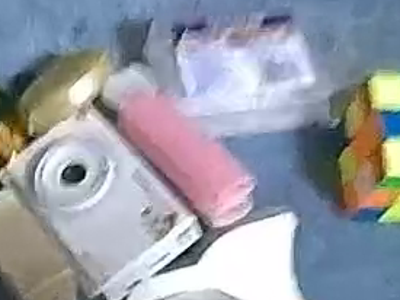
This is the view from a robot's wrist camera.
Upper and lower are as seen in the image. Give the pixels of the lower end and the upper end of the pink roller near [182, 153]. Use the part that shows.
[241, 219] and [122, 88]
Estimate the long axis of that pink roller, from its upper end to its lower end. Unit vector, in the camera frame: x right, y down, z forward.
x=0.55, y=0.57, z=-0.62
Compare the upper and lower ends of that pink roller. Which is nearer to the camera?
lower
